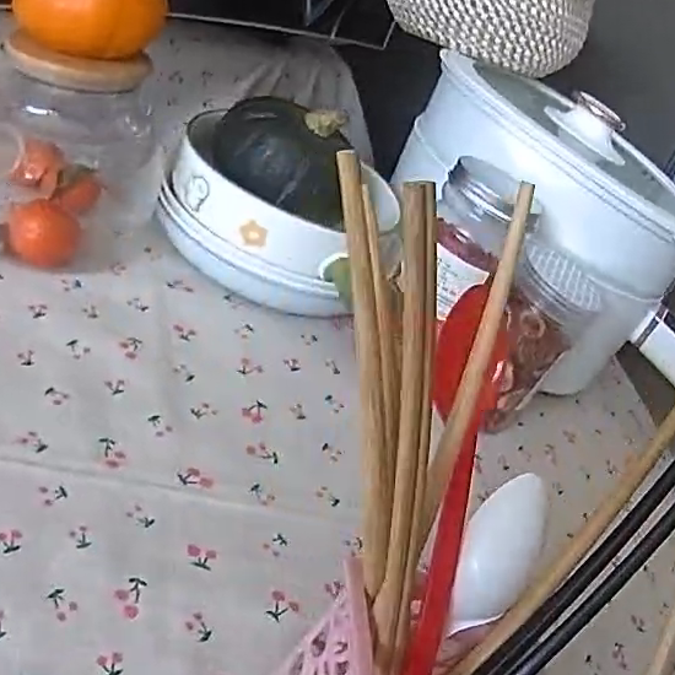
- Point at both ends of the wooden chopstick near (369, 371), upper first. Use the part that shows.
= (344, 151) and (376, 593)
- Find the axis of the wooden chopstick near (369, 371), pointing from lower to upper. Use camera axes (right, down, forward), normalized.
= (-0.08, -0.91, -0.41)
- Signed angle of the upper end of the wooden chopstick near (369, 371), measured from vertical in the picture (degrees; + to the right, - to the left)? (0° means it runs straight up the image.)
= -4
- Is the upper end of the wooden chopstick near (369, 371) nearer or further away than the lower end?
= nearer
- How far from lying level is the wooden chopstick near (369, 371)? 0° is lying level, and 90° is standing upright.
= 58°
